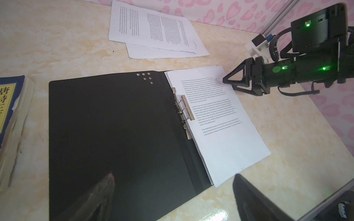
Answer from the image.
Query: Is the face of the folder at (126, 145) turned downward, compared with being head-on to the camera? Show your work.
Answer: Normal (right, down, forward): (0.30, -0.45, -0.84)
Result: no
